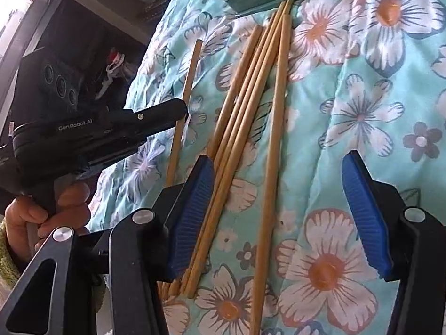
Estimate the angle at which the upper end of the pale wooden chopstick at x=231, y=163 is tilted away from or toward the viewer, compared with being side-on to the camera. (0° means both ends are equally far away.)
toward the viewer by 1°
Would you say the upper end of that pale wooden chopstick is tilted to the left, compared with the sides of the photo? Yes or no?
no
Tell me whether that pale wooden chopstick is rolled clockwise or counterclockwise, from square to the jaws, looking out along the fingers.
clockwise
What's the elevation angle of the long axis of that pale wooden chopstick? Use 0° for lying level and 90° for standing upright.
1°
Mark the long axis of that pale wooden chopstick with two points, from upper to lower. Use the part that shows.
x=279, y=27 and x=187, y=297
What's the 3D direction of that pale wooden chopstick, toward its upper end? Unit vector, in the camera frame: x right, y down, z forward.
[0.33, -0.94, -0.04]
